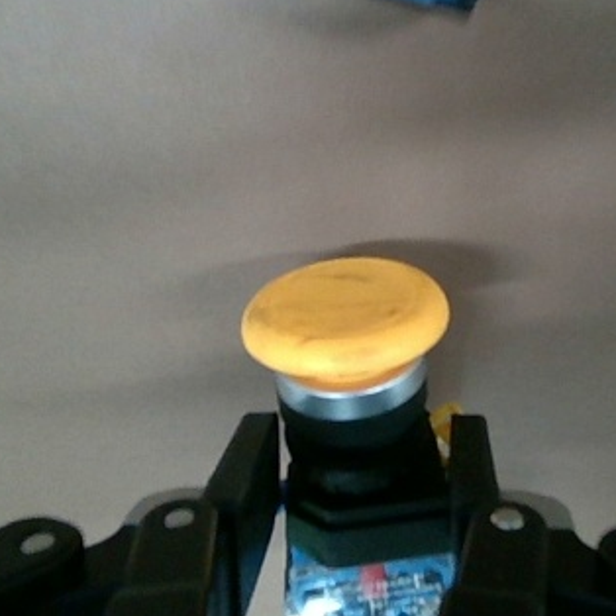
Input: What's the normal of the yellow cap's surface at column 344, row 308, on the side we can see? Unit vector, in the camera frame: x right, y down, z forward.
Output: (-0.12, -0.81, -0.57)
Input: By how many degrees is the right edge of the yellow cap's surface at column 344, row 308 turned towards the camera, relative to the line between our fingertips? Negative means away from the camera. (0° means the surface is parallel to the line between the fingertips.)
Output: 2
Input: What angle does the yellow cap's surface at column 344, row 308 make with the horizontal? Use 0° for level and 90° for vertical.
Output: 83°
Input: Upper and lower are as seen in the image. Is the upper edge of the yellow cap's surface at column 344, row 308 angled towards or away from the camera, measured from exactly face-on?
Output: away
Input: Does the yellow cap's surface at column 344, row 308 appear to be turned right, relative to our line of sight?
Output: no
